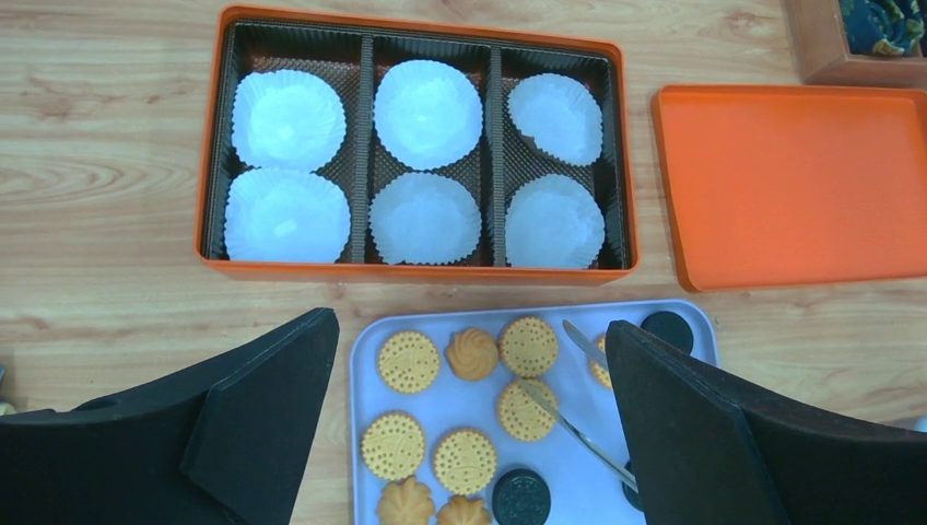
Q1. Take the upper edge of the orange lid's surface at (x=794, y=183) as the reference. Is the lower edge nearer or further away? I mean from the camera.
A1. Nearer.

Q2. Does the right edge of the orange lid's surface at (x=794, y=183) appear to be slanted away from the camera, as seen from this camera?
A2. Yep.

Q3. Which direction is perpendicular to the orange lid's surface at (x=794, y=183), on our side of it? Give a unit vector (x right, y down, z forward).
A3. [0.14, -0.20, -0.97]

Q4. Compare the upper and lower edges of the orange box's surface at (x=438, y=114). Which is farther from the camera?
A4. The upper edge.

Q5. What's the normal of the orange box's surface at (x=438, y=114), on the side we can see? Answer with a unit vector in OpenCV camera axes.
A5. [0.12, -0.17, -0.98]

